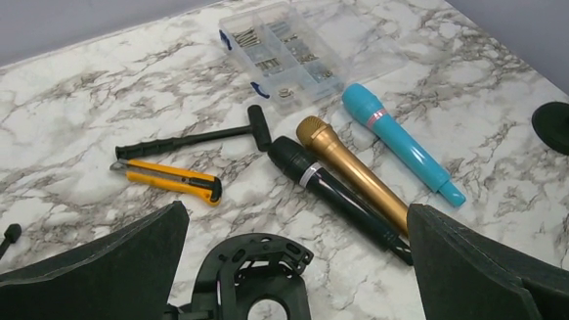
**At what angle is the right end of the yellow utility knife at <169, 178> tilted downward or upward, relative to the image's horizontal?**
down by 12 degrees

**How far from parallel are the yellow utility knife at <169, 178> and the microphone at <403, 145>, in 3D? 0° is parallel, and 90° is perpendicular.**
38 degrees

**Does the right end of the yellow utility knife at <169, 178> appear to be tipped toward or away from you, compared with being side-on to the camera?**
toward

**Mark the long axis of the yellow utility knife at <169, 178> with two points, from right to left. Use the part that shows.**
<223, 190> and <111, 165>

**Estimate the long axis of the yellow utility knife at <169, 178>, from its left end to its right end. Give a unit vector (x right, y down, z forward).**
(0.97, 0.21, -0.09)

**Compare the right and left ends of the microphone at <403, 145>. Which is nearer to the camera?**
right

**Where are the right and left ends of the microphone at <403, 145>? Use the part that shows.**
<462, 203> and <346, 89>

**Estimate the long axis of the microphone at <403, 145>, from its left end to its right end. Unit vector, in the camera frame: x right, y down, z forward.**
(0.62, 0.71, -0.34)

